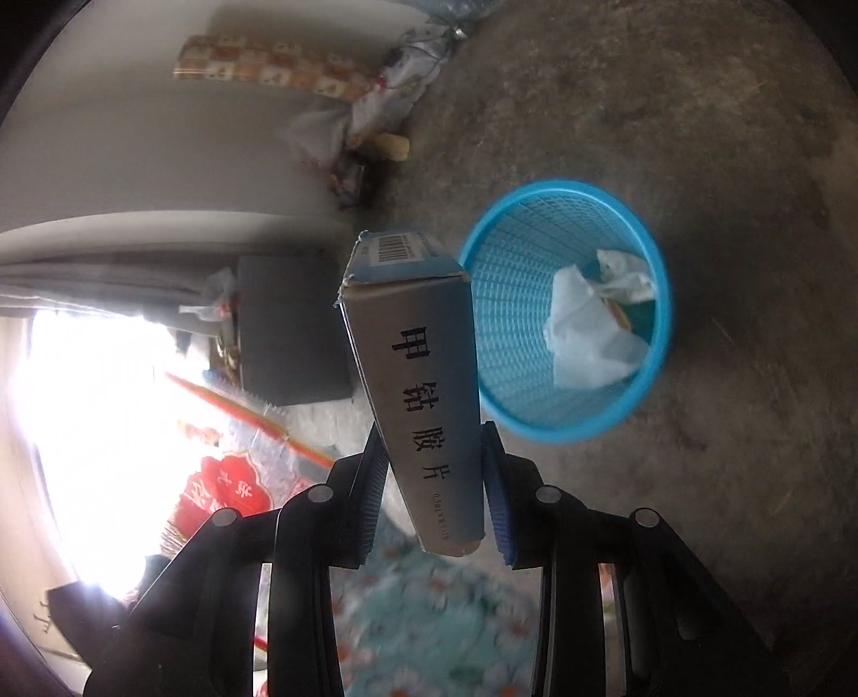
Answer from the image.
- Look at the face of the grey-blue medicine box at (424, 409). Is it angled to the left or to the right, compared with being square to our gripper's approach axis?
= To the right
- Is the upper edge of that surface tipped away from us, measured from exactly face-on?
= No
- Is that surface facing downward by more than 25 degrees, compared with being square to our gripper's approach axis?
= No
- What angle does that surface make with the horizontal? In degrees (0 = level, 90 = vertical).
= 63 degrees
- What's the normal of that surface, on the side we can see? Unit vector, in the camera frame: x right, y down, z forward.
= (0.11, 0.46, -0.88)
